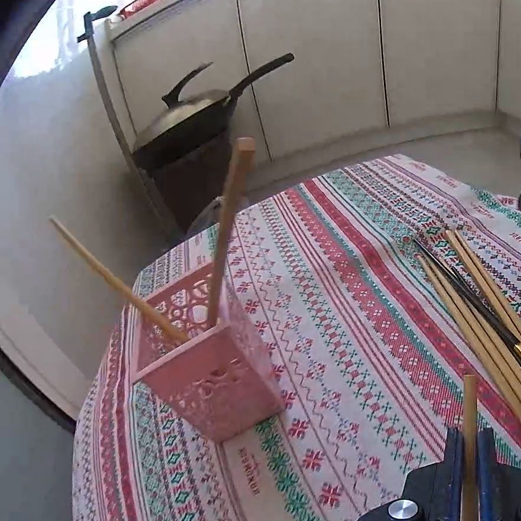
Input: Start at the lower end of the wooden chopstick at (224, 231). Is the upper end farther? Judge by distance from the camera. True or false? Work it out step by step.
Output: Ends: upper (248, 137); lower (212, 328)
Axis, lower to upper (right, down, forward): (0.18, -0.61, -0.77)
Result: false
